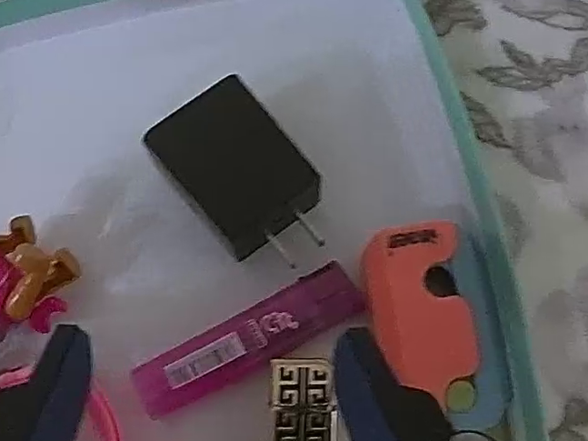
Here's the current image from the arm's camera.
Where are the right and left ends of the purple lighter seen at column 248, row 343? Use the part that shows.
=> column 354, row 280 and column 141, row 400
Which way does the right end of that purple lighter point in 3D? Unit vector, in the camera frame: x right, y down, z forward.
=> [0.85, -0.49, 0.16]
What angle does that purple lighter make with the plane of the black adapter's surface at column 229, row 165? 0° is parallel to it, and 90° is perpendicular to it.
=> 2 deg.
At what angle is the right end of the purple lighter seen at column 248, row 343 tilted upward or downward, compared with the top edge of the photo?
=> Upward by 29 deg.
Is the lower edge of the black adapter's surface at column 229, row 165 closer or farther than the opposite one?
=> Closer.
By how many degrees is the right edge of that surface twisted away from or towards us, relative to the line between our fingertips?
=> Towards us by 6 deg.
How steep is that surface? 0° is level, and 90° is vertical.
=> 6 deg.
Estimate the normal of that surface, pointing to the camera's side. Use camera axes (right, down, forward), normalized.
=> [0.05, -0.30, -0.95]
